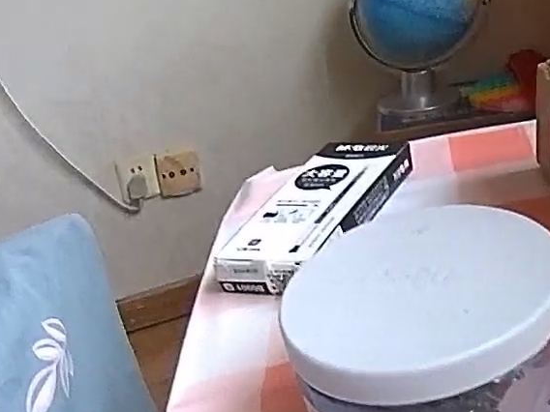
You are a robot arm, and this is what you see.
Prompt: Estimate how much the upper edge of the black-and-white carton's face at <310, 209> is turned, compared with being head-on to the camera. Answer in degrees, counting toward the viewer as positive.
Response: -64

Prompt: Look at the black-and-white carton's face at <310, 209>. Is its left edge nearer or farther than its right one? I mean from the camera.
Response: Farther

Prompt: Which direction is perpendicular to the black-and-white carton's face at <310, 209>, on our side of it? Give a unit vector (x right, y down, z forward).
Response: (-0.22, -0.89, -0.41)

